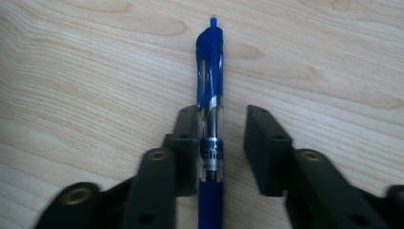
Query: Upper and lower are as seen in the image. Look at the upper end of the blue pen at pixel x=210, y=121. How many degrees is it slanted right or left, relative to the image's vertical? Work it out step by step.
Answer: Ends: upper x=207, y=17; lower x=213, y=228
Result: 1° left
